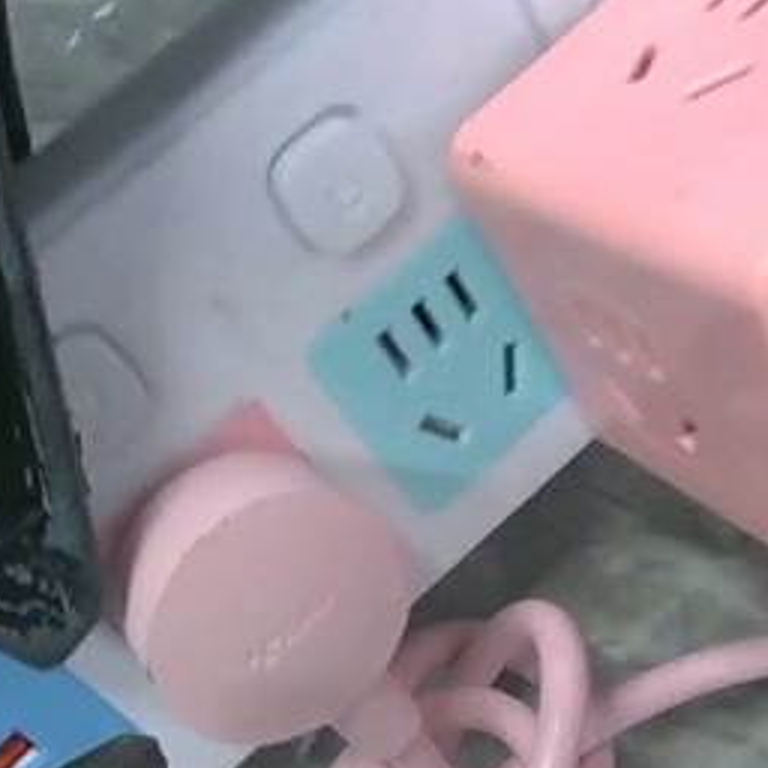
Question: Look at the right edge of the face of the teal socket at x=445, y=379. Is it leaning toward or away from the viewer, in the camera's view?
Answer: away from the viewer

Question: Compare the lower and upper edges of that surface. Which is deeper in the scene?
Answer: the lower edge

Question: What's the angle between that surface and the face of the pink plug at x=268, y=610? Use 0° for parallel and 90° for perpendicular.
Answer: 3°

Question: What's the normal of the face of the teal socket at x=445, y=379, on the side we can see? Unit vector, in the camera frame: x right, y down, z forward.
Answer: x=0.35, y=0.24, z=-0.91

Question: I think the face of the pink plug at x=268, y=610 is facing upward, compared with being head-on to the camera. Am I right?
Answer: no

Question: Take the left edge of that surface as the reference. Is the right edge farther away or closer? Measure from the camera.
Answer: farther away

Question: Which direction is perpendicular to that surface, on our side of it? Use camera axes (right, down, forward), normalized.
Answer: x=0.35, y=0.20, z=-0.92

